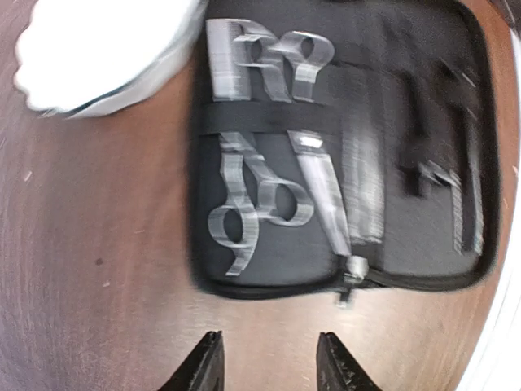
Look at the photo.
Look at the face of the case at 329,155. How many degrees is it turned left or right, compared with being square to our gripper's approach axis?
2 degrees right
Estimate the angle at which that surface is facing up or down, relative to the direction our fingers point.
23 degrees up
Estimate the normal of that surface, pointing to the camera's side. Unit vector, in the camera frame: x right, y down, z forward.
(0.00, -0.01, -1.00)
